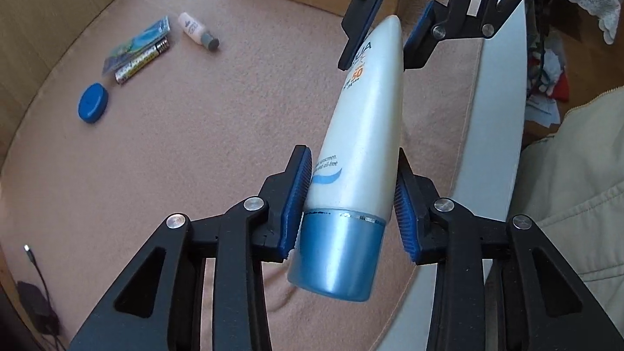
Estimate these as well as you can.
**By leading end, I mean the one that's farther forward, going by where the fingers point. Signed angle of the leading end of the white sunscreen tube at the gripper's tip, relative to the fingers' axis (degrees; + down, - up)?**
-35

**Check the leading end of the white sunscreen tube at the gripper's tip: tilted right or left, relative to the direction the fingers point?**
Right.

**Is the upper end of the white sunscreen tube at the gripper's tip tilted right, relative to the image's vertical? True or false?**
True.

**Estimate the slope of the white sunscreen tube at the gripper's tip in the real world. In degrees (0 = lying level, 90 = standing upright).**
6°.

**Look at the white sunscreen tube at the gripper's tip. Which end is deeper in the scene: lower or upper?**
The upper end.

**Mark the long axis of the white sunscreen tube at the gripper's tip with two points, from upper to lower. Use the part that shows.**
386,13 and 325,296

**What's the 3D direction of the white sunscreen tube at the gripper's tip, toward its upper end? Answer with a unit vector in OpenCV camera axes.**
(0.27, -0.91, 0.32)

